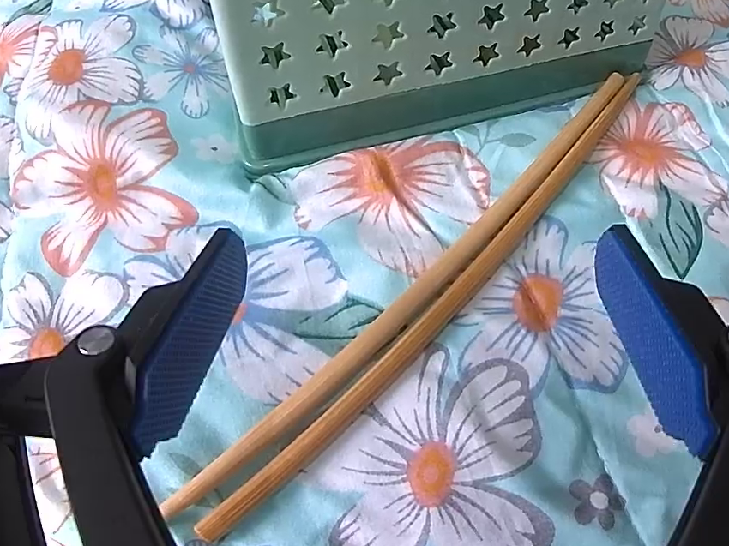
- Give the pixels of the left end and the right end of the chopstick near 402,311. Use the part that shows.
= 163,514 and 621,75
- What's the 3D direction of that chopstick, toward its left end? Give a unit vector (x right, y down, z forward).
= [-0.71, 0.65, -0.27]
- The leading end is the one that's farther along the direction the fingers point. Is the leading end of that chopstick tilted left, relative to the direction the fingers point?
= no
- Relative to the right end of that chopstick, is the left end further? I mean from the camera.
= no
